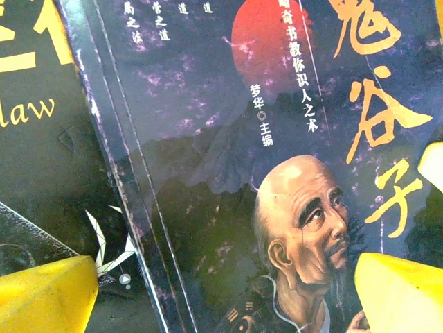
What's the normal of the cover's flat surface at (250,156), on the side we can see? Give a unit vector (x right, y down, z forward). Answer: [0.33, 0.12, -0.94]
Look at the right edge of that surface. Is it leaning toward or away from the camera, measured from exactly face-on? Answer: away
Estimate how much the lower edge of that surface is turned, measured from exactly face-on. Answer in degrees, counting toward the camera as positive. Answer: -6
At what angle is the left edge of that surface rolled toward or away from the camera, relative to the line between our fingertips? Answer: 20 deg toward
